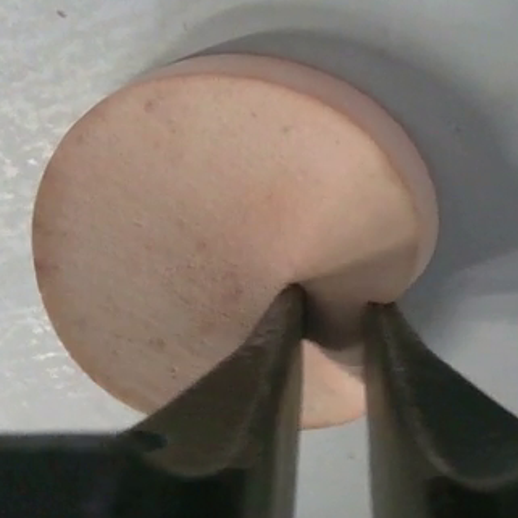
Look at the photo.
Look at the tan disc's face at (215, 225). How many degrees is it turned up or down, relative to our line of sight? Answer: down by 29°
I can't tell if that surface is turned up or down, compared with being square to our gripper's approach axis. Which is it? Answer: up
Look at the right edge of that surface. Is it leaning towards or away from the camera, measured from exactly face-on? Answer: towards the camera
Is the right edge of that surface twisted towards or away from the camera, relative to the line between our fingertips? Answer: towards the camera
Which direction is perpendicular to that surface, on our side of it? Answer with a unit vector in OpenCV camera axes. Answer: (-0.25, 0.50, -0.83)
